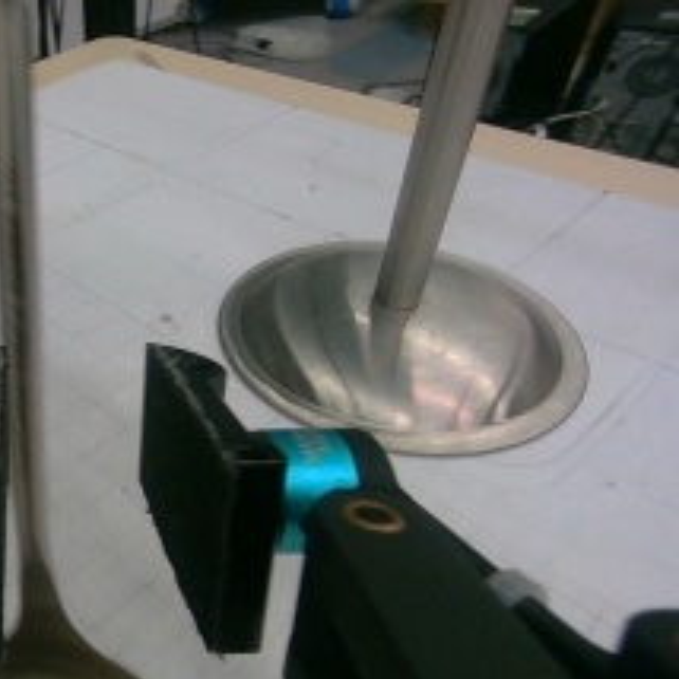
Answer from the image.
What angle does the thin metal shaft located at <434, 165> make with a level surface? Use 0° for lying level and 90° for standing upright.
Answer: 90 deg
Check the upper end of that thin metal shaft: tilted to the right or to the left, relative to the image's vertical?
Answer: right
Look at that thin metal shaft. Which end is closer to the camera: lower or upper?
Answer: upper
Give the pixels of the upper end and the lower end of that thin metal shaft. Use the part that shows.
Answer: <482, 1> and <393, 307>
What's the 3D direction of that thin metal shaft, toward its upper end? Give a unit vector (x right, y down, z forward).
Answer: x=0.16, y=-0.77, z=-0.62
